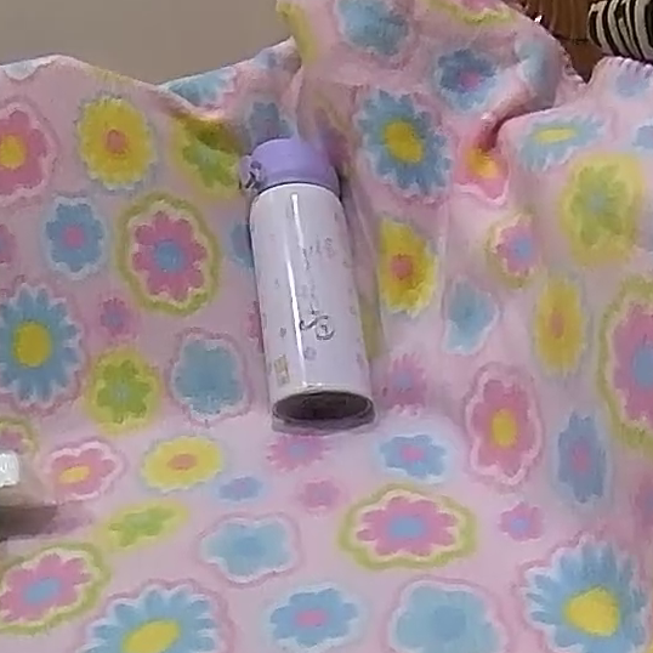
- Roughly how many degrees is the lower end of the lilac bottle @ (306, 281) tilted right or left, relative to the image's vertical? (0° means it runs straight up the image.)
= 8° right
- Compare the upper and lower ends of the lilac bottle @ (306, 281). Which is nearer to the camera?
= the lower end
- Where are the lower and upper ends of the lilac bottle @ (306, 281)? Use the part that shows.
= (322, 426) and (283, 138)
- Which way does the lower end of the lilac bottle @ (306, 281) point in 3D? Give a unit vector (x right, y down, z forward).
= [0.08, 0.89, -0.44]
